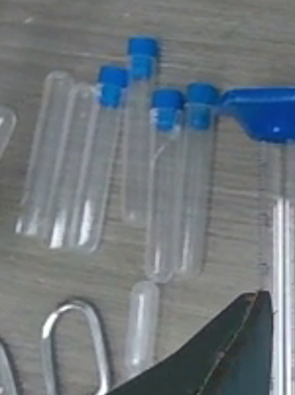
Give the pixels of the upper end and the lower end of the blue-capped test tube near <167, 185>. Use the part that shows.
<172, 88> and <162, 282>

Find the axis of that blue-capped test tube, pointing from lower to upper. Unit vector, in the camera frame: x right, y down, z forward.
x=0.05, y=-1.00, z=0.01

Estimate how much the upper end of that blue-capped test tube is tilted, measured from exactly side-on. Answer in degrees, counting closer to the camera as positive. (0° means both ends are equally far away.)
-2

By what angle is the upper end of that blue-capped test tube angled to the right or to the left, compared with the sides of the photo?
3° to the right

